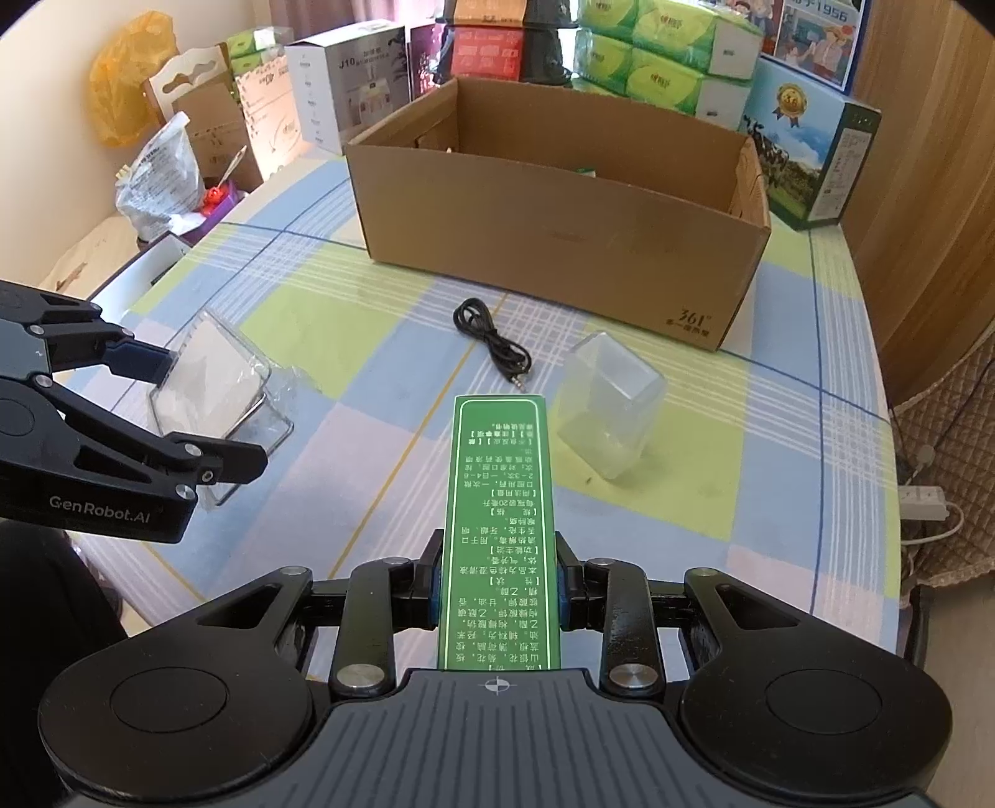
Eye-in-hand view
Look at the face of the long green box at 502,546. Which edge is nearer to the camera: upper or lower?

The lower edge

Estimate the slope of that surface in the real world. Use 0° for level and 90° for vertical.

6°

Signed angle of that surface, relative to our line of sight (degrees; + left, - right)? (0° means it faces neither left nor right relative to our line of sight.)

1

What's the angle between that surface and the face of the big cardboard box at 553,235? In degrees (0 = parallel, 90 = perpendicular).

83°

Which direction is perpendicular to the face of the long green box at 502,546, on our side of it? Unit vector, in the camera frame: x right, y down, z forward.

(-0.03, -0.66, -0.75)

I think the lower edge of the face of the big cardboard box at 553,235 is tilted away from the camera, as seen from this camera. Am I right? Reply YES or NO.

YES

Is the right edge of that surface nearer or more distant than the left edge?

Nearer

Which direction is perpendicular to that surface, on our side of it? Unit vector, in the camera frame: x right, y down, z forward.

(-0.37, 0.78, -0.51)

